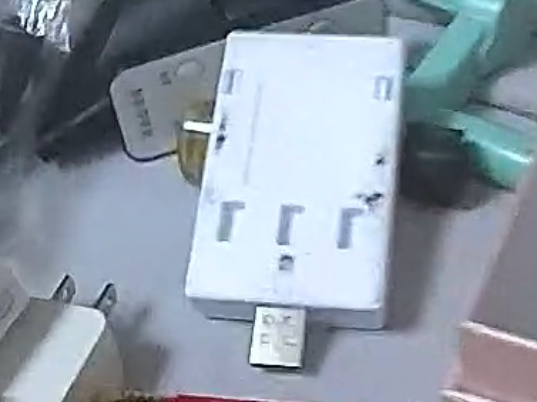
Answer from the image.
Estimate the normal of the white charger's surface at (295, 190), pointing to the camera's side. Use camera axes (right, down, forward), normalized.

[-0.17, -0.41, -0.90]

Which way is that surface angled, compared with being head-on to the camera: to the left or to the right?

Left.

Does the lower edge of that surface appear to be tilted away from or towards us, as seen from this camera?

Towards.

